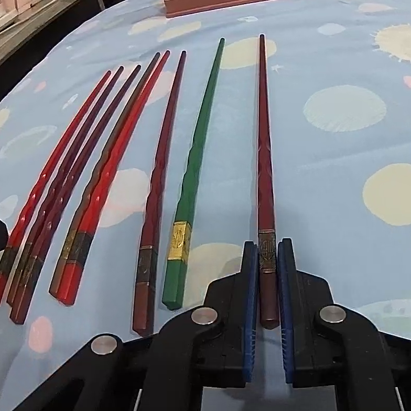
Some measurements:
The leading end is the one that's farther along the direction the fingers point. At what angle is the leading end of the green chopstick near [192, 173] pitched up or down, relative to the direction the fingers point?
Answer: 31 deg up
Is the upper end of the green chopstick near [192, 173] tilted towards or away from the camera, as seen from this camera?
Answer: away from the camera
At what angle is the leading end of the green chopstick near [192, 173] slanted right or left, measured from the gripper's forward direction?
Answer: 1 deg left
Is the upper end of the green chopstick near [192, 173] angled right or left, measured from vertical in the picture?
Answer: right
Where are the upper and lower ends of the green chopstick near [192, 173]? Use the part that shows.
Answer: [223, 38] and [170, 309]
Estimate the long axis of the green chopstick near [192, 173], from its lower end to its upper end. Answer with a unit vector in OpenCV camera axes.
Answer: (0.11, -0.79, 0.61)
